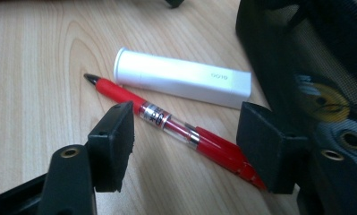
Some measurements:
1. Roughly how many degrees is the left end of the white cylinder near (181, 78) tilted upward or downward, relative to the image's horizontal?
up by 11 degrees
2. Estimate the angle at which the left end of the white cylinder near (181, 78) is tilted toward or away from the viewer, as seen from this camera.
away by 3 degrees
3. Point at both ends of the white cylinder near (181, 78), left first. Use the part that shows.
(114, 66) and (250, 92)
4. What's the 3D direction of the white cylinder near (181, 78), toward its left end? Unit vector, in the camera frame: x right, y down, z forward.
(-0.98, -0.20, 0.03)
